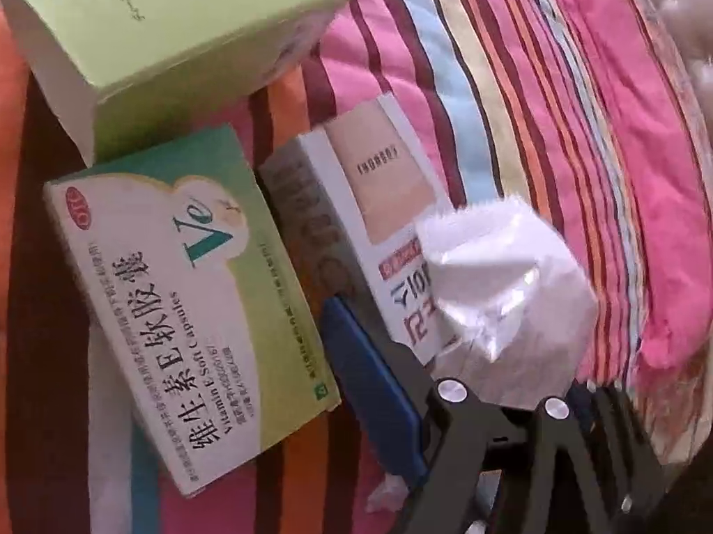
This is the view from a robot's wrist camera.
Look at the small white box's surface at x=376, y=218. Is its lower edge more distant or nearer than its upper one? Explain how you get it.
Normal (right, down, forward): (0.57, -0.11, -0.81)
Result: nearer
